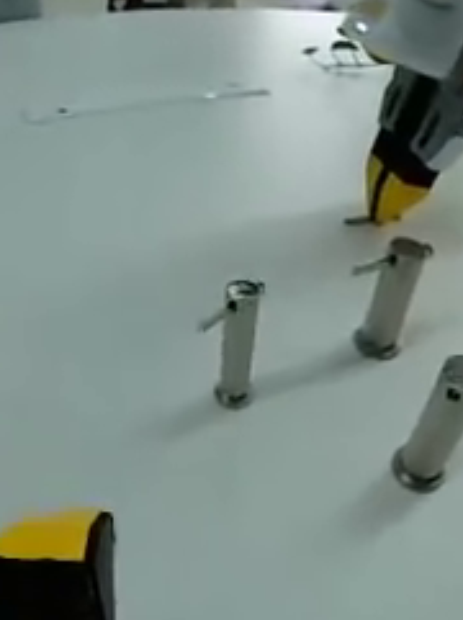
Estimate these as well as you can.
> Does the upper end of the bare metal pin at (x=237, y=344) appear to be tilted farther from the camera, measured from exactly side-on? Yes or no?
no
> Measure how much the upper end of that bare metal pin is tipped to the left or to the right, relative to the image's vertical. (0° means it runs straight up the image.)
right by 5 degrees
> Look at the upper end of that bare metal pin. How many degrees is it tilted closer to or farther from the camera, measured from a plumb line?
closer by 1 degree
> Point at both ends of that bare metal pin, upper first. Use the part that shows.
(x=243, y=280) and (x=233, y=408)
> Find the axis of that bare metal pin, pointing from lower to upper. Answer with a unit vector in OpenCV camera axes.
[0.06, -0.75, -0.65]
